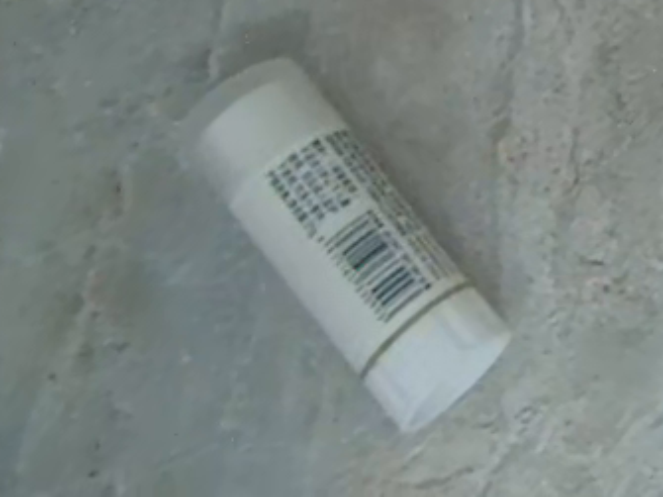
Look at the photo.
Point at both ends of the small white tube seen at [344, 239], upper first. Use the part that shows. [226, 82] and [461, 394]
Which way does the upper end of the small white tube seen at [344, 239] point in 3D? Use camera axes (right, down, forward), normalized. x=-0.57, y=-0.75, z=0.33
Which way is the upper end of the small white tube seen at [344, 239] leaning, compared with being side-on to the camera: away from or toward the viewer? Away.
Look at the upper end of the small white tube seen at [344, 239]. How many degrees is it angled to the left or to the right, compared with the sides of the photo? Left by 37°.
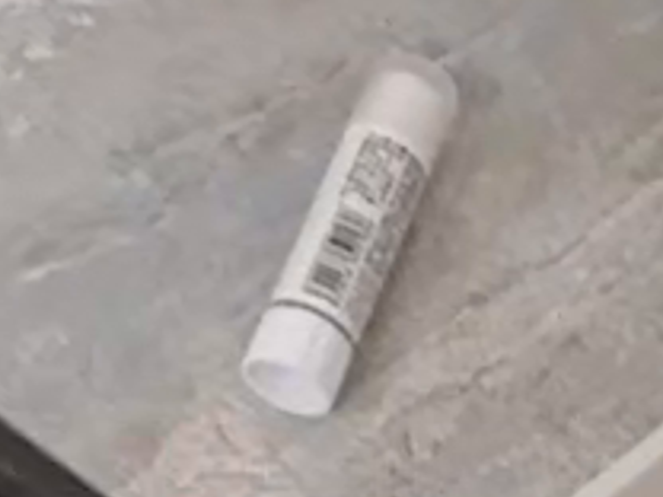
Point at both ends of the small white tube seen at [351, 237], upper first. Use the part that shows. [427, 61] and [276, 411]
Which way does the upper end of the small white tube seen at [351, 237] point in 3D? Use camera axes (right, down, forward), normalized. x=0.37, y=-0.80, z=0.47
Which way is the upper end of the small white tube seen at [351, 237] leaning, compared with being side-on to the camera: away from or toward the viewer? Away.
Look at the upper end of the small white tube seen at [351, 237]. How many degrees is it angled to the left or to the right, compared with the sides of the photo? Right by 23°.
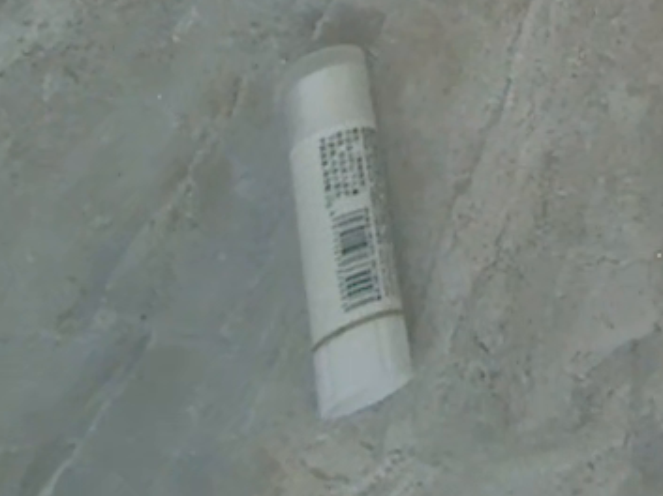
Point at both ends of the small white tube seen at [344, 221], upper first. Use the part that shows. [325, 48] and [365, 408]
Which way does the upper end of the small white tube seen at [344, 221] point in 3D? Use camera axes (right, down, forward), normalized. x=-0.22, y=-0.94, z=0.27
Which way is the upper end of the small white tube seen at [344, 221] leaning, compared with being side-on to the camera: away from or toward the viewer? Away.
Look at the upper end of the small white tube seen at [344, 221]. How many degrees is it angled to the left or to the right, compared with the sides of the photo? Left by 6°.
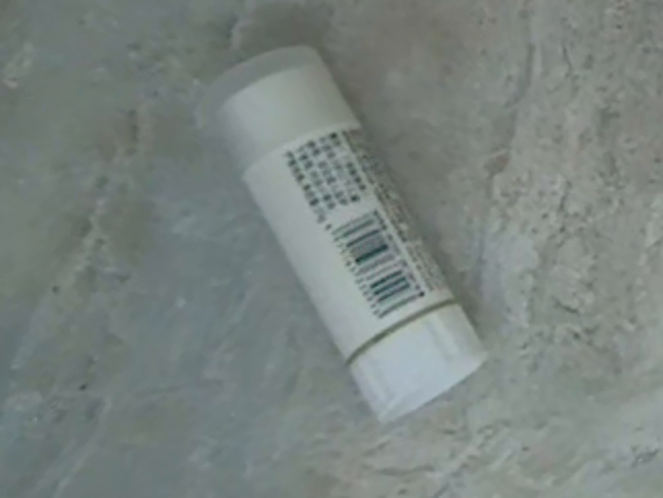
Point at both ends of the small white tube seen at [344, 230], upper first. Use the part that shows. [252, 59] and [433, 398]
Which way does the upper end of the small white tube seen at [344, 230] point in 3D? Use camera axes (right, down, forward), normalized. x=-0.44, y=-0.86, z=0.25
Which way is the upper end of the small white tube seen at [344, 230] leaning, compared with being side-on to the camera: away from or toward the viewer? Away.
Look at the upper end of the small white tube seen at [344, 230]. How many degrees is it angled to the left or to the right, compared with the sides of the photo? Left by 28°.
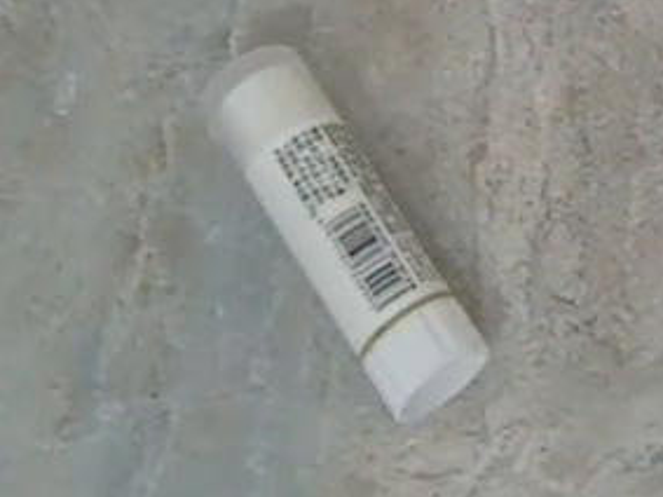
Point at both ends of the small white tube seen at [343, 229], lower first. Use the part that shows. [452, 397] and [233, 59]
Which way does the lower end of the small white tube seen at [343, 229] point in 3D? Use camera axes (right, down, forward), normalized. x=0.52, y=0.77, z=-0.38
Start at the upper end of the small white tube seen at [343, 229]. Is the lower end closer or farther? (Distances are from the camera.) Closer.
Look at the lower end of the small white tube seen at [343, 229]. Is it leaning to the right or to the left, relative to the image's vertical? Right.
